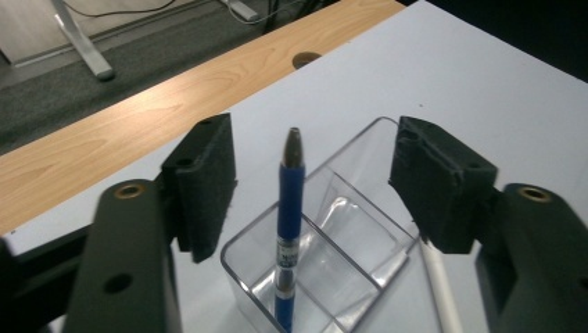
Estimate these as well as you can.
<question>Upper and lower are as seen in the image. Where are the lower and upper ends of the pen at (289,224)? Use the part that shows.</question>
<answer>(284,332) and (293,128)</answer>
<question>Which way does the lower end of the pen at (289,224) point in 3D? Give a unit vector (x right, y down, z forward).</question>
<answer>x=-0.04, y=0.89, z=0.46</answer>
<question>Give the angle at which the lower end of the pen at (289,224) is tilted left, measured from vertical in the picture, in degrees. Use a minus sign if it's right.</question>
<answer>3</answer>
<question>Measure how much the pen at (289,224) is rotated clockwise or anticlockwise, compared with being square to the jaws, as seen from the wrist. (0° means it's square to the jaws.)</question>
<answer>3 degrees clockwise</answer>
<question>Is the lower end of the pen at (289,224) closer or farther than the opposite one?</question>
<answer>farther</answer>
